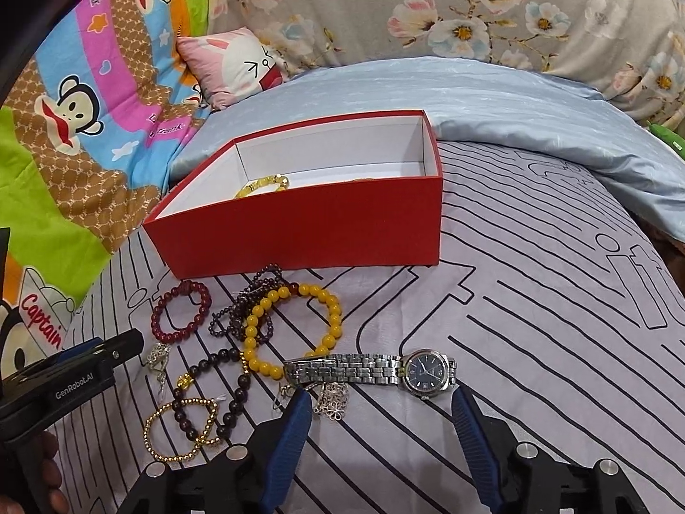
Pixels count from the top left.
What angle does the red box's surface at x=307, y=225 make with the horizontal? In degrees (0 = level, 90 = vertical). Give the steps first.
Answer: Normal (right, down, forward): (-0.14, 0.68, -0.72)
Up: (-0.19, -0.74, -0.65)
Result: 89 degrees
